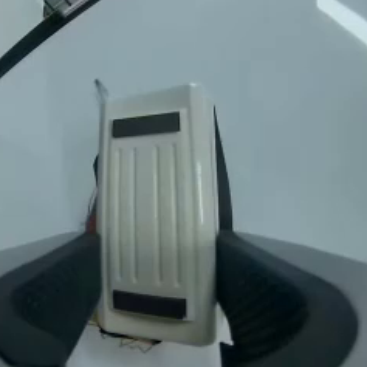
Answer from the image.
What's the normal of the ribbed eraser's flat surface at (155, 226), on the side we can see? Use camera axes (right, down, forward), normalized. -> [-0.16, -0.03, -0.99]
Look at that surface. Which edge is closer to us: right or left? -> right
